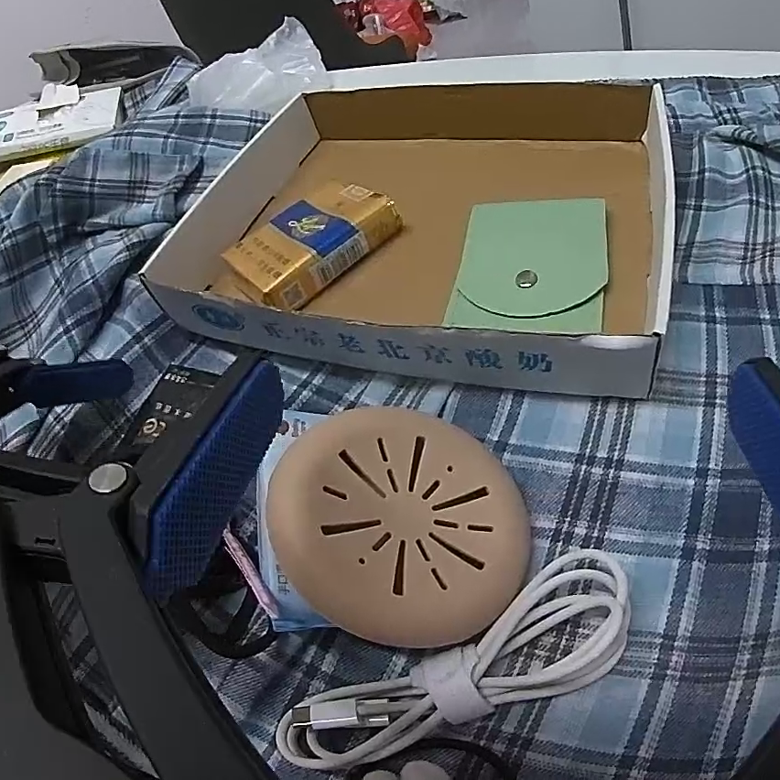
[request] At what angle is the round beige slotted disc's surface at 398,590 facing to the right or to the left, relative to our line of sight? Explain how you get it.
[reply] Normal (right, down, forward): [0.23, -0.53, -0.81]
Result: 13° right.
